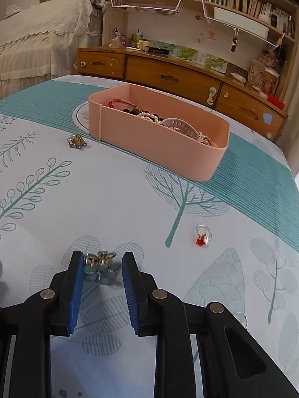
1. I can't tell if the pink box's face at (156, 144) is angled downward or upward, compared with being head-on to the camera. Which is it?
Down.
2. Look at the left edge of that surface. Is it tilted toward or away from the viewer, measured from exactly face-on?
Away.
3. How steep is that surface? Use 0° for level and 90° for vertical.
89°.
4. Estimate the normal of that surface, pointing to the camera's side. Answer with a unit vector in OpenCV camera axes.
(-0.39, 0.63, -0.67)
